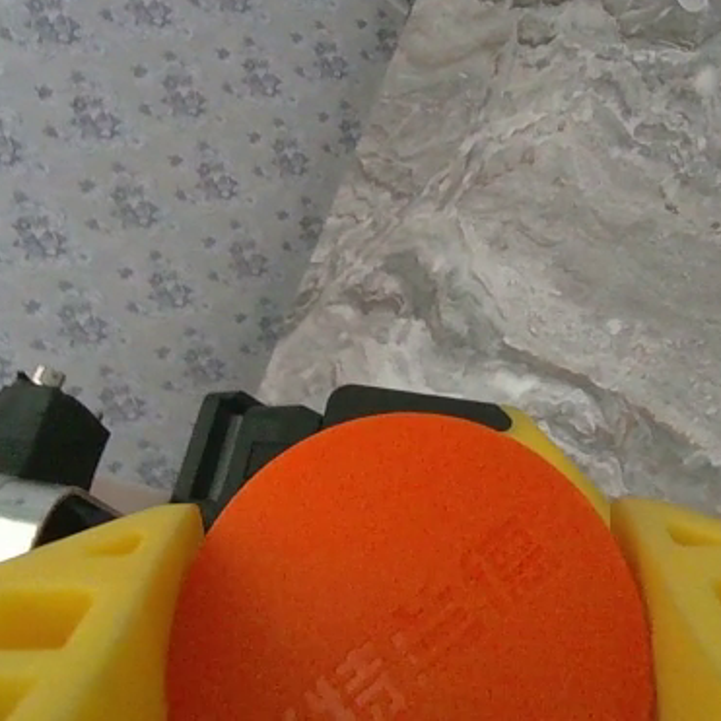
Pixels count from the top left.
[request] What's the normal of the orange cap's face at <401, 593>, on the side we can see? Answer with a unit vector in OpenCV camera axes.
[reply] (-0.12, -0.33, -0.94)
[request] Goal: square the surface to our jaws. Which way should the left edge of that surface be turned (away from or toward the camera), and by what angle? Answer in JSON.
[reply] {"turn": "toward", "degrees": 4}
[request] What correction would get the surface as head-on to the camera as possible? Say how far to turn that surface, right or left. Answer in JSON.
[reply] {"turn": "right", "degrees": 4}
